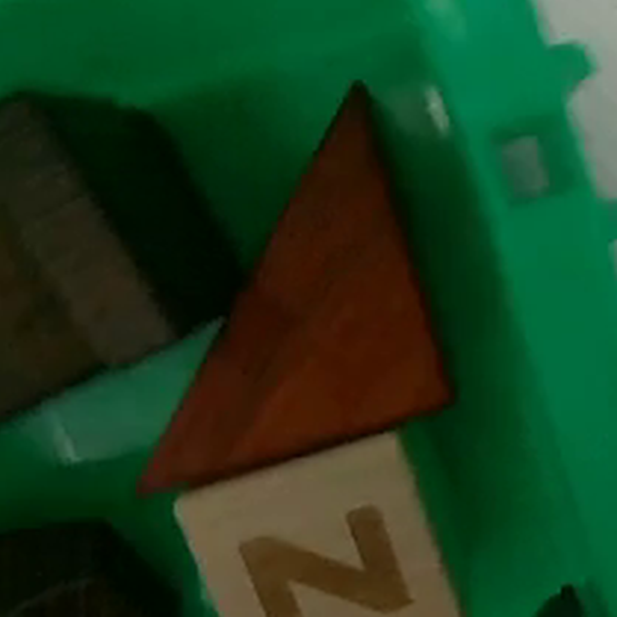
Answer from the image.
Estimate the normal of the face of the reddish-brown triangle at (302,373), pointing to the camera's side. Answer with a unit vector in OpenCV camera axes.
(-0.23, -0.23, -0.94)
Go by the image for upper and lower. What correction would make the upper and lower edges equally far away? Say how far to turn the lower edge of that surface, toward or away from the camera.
turn it away from the camera by 11°
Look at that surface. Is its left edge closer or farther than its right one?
farther
